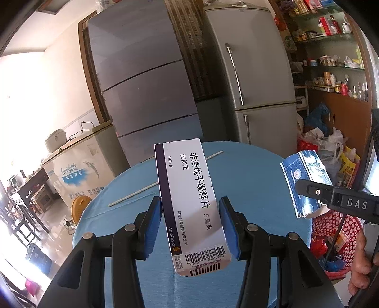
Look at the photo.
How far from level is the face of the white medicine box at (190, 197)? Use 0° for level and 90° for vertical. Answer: 39 deg
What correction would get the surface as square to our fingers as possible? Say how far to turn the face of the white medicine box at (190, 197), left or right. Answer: turn it left by 6 deg
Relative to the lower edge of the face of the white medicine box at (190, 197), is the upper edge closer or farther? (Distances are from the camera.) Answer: farther
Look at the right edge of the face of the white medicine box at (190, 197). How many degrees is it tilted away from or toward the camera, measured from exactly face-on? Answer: away by 6 deg
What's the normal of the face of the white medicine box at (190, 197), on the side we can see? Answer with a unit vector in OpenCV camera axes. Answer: x=0.09, y=-0.53, z=-0.85
